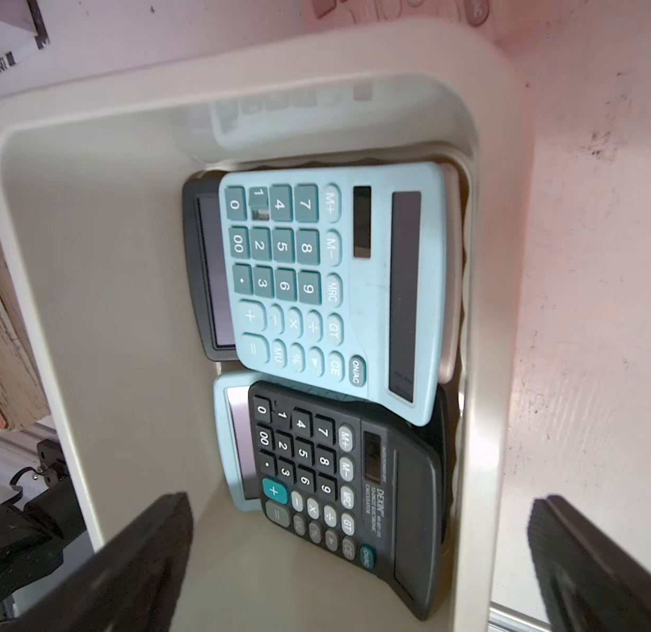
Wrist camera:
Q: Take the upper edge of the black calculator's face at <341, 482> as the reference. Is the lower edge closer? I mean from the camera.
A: no
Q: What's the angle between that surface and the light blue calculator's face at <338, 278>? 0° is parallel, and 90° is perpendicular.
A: 2°
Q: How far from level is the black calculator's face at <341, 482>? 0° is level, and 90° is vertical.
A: 8°
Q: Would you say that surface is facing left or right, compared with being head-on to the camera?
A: left
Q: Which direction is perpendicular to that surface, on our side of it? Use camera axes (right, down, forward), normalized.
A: [-0.54, 0.26, -0.80]
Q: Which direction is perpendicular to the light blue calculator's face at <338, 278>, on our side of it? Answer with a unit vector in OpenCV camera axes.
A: [-0.52, 0.29, -0.81]
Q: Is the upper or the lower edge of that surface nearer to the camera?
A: upper
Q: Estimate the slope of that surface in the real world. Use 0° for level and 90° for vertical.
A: 7°
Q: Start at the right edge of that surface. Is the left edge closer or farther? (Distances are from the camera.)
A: farther
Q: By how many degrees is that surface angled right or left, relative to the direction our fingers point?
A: left by 25°
